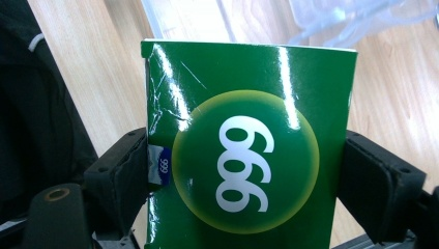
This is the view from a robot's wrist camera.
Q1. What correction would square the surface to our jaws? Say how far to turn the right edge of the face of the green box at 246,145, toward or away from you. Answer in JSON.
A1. {"turn": "away", "degrees": 1}

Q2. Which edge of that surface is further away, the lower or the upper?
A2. lower

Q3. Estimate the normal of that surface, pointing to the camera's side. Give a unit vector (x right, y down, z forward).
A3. [-0.01, 0.16, -0.99]

